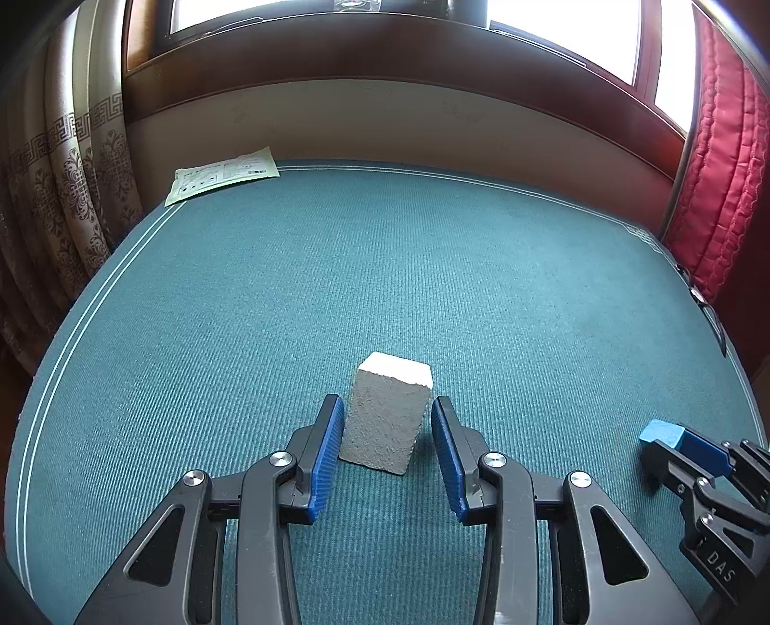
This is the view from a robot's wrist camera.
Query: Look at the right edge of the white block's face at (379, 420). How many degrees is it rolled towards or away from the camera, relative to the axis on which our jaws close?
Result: 11 degrees towards the camera
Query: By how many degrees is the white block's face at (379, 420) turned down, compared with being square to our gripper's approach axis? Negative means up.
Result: -8
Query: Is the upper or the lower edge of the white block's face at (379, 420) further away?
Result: The lower edge
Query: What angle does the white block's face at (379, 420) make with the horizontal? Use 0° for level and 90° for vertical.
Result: 50 degrees
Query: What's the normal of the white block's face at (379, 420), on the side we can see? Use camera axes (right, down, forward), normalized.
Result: x=-0.19, y=0.08, z=-0.98
